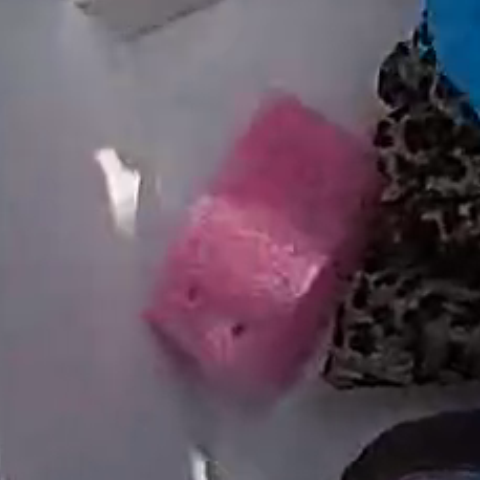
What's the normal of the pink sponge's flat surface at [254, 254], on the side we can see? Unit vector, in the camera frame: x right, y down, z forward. (-0.50, -0.16, -0.85)
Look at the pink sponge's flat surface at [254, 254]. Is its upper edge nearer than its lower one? no
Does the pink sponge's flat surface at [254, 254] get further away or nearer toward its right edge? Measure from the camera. nearer
